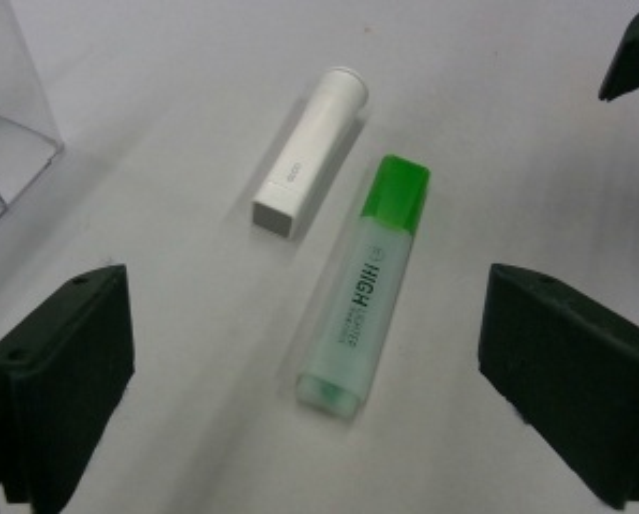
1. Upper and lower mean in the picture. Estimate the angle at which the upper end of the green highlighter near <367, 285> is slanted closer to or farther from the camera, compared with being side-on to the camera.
Farther by 33 deg
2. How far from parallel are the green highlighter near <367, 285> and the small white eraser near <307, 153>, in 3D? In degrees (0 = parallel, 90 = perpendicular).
4 deg
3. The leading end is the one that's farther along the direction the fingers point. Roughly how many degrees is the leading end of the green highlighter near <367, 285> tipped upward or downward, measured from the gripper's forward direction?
Up by 39 deg
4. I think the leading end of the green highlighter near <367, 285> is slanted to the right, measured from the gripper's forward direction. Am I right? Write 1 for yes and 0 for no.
1
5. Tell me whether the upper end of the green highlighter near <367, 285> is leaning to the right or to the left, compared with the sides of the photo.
Right
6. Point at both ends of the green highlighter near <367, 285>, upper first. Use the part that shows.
<408, 160> and <326, 410>
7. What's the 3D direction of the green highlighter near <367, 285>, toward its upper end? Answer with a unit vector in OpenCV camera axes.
[0.32, -0.79, 0.53]
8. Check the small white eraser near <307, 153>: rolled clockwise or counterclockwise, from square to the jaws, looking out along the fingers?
CW
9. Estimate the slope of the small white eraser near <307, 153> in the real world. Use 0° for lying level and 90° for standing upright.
3 deg
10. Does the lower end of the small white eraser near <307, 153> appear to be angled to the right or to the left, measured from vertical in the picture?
Left
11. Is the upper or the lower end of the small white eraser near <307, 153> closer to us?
Lower
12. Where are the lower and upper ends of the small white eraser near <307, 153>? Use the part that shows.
<266, 230> and <352, 70>
